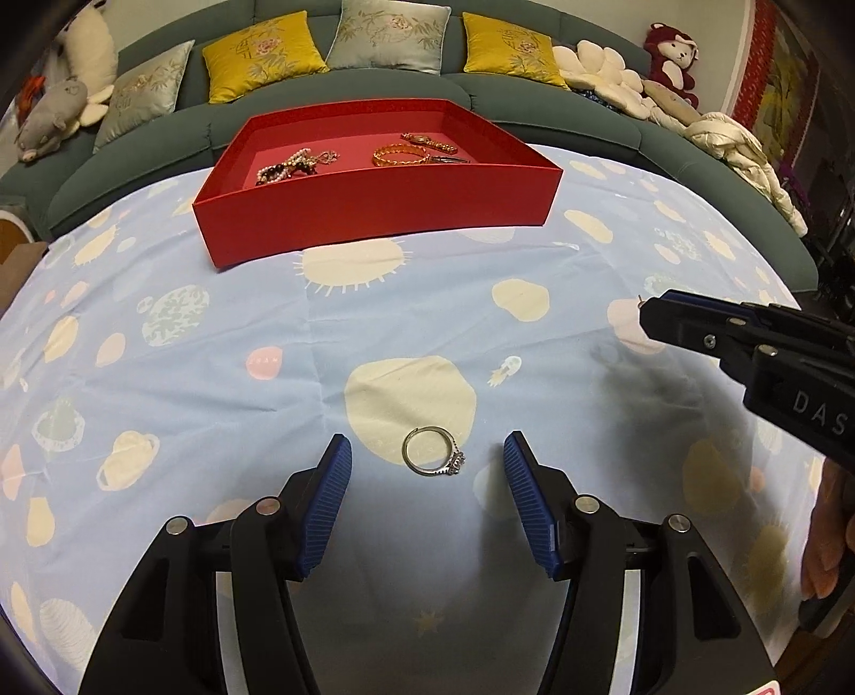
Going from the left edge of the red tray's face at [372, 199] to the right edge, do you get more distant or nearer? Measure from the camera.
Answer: More distant
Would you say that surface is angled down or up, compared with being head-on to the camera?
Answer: Down
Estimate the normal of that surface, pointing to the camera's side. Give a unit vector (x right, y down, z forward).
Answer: x=0.29, y=0.79, z=-0.54
